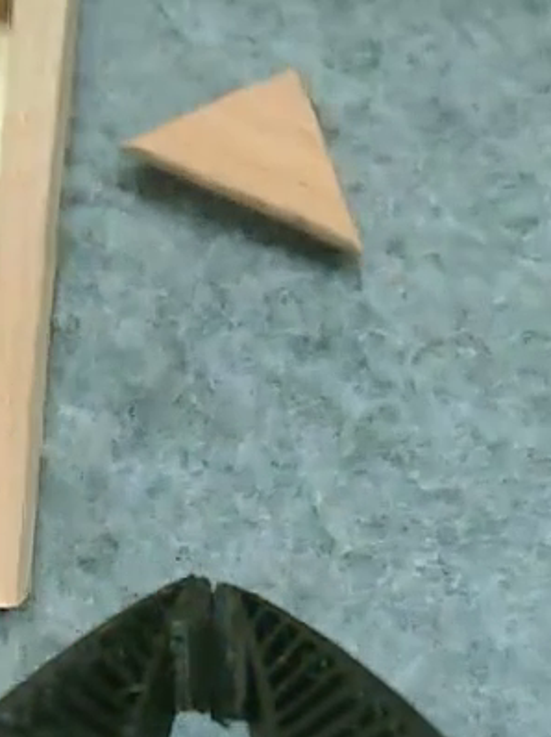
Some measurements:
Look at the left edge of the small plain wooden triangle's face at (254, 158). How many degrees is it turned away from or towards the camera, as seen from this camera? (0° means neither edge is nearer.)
0°.
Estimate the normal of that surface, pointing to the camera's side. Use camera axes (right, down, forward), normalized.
x=0.02, y=-0.02, z=-1.00
